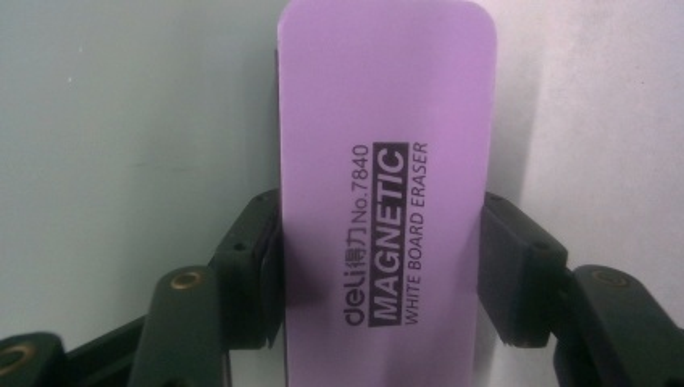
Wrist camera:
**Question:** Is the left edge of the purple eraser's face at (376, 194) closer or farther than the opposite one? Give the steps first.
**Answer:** Normal (right, down, forward): (0.10, 0.10, -0.99)
Result: closer

